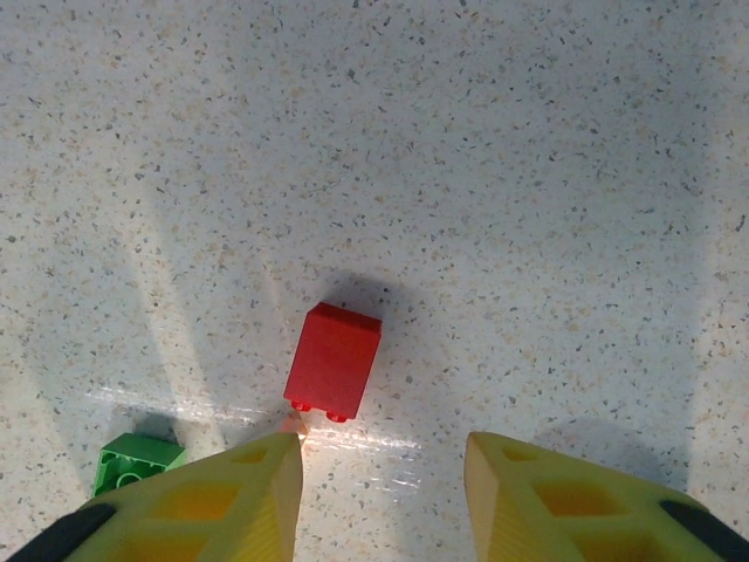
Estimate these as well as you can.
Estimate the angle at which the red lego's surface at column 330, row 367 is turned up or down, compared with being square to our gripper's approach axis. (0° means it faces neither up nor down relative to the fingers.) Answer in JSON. {"direction": "up", "degrees": 21}
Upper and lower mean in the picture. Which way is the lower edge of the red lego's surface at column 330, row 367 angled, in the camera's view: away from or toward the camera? away
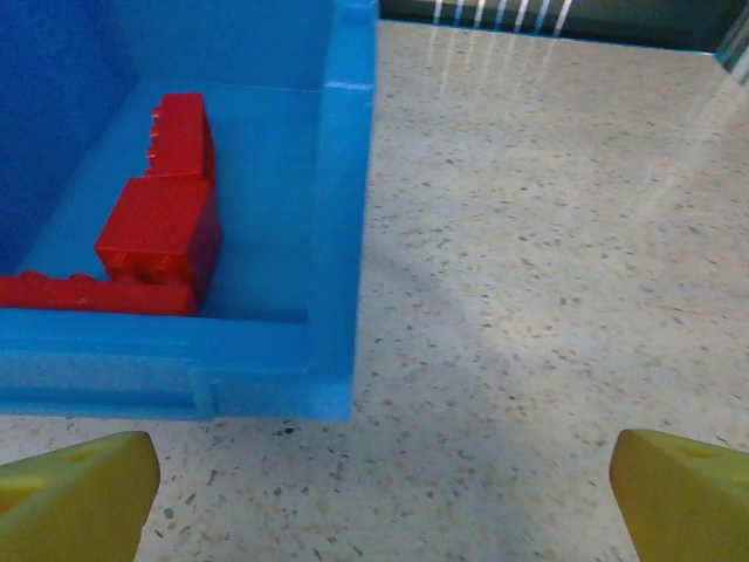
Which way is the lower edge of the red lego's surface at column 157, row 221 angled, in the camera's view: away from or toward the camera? toward
